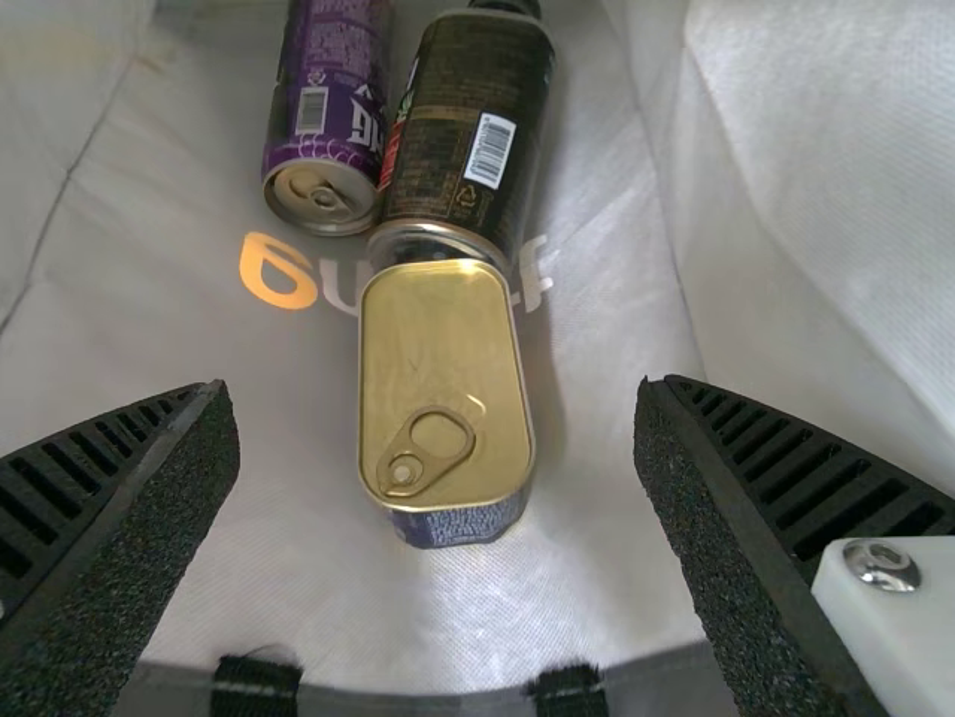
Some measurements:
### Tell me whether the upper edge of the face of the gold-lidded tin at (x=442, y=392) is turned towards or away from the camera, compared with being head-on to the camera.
away from the camera

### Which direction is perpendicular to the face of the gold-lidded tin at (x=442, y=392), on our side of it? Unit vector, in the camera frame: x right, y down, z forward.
[0.04, -0.42, -0.91]

